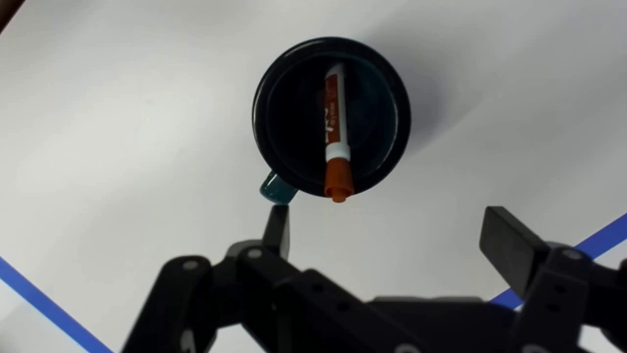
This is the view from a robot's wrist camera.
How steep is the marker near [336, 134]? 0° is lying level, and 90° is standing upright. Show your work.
Ends: upper [333, 63]; lower [339, 202]
Axis, lower to upper (right, down, forward): (-0.01, -0.88, 0.47)
Up: (-0.06, 0.30, -0.95)
Result: 45°
